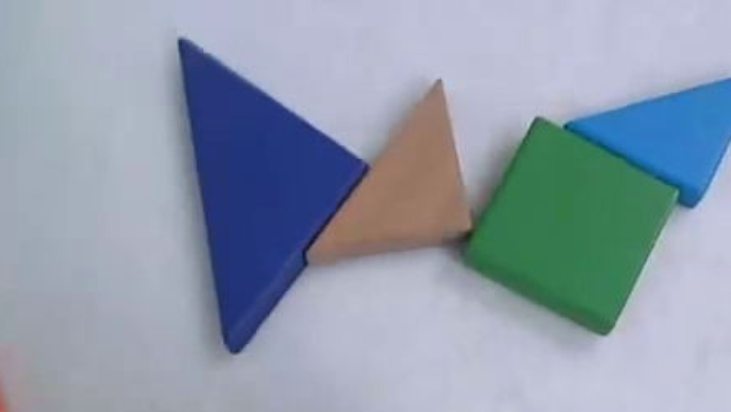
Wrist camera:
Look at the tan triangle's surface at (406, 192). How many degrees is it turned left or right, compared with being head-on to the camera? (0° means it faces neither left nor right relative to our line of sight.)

3° left

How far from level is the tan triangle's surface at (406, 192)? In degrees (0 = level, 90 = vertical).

2°

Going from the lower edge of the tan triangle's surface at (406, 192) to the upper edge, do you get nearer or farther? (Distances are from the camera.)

Farther

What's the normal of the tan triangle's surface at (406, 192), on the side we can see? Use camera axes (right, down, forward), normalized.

(-0.10, -0.40, -0.91)

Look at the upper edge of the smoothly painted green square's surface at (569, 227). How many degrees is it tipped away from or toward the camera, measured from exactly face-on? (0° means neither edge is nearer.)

22° away

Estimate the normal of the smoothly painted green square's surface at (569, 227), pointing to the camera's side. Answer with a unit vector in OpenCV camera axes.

(-0.11, -0.39, -0.91)

